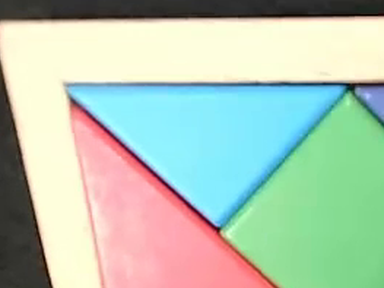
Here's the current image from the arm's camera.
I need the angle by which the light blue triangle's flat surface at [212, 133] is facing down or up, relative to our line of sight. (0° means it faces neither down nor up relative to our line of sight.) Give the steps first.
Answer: Normal (right, down, forward): (-0.33, 0.16, -0.93)
Result: 9 degrees down
